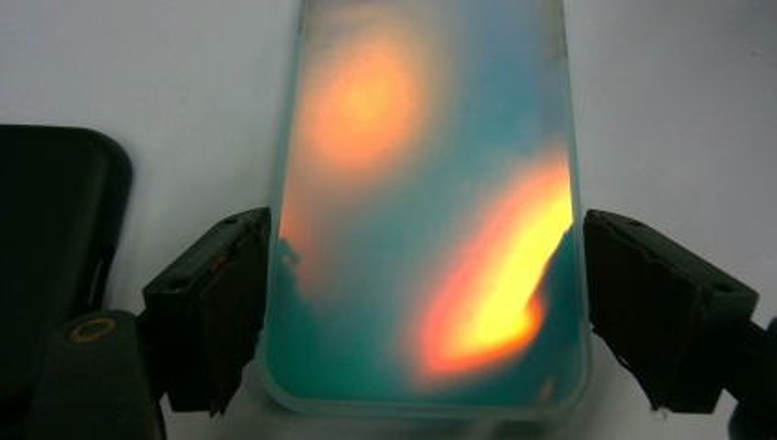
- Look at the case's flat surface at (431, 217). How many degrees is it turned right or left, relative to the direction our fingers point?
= left by 1 degree
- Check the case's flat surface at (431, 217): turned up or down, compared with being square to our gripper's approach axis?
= up
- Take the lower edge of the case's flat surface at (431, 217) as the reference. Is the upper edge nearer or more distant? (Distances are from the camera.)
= more distant
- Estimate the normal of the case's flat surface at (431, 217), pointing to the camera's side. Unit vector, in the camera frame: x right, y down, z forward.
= [-0.01, -0.23, -0.97]
